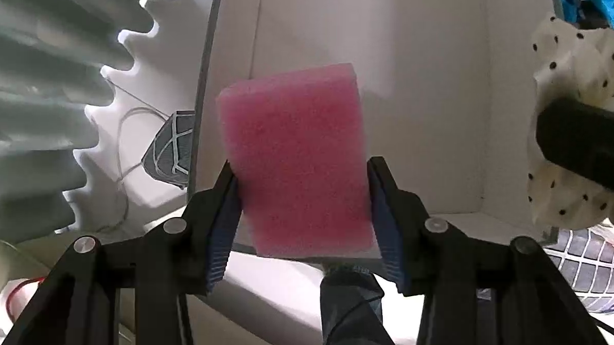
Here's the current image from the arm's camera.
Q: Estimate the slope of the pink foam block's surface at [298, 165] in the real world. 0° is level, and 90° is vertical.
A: 17 degrees
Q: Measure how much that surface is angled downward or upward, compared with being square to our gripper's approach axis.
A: Upward by 7 degrees
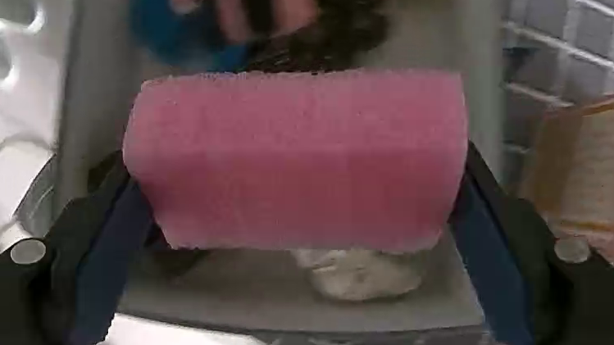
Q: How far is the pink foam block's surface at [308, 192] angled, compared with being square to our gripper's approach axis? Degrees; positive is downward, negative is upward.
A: 12
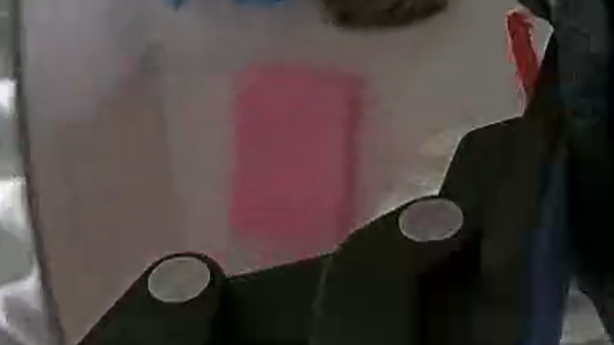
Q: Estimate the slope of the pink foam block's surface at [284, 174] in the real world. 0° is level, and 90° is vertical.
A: 4 degrees
